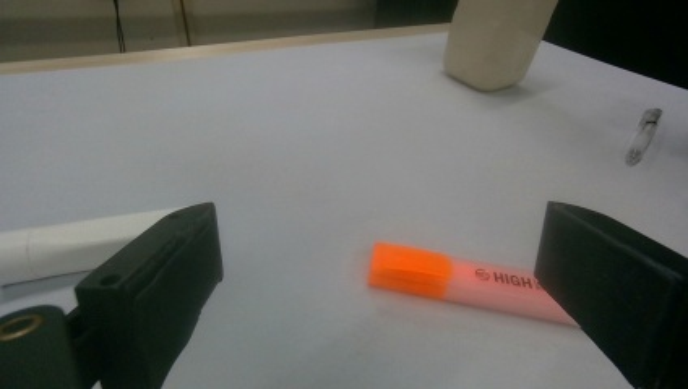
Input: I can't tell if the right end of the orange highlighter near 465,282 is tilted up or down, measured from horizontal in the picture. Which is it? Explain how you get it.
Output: Ends: right 578,307; left 371,261
Result: down
